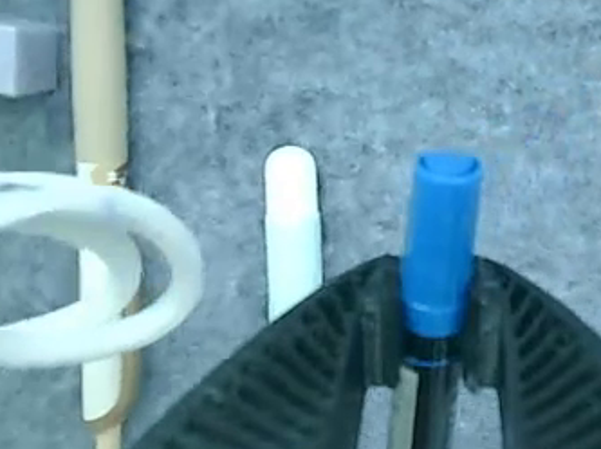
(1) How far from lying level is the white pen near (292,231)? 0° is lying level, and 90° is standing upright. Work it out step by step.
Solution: Ends: upper (292,146); lower (293,319)
Axis, lower to upper (right, down, forward): x=-0.02, y=-0.98, z=-0.21
Up: x=-0.34, y=0.26, z=-0.90
Result: 3°
